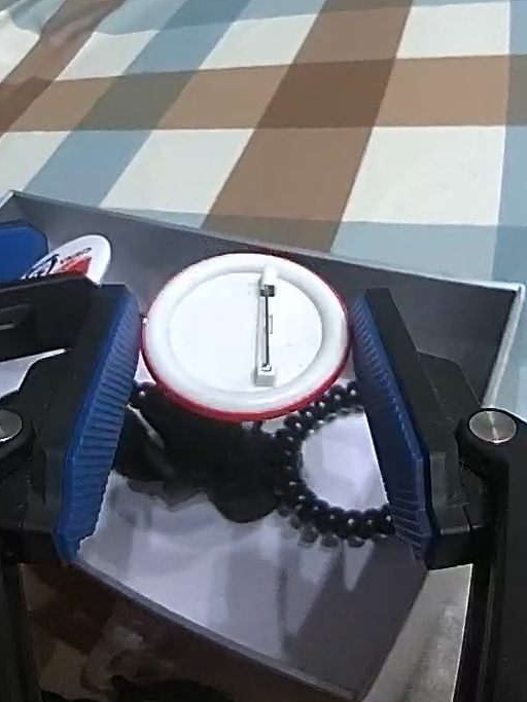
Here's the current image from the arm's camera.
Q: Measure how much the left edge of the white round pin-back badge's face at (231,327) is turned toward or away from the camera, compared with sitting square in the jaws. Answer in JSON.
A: {"direction": "none", "degrees": 0}
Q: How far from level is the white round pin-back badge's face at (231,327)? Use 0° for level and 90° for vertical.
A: 17°.
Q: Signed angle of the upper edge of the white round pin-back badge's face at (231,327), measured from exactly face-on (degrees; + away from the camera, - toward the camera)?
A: 32
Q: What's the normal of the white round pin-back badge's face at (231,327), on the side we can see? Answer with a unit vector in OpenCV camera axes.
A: x=0.03, y=-0.50, z=-0.86
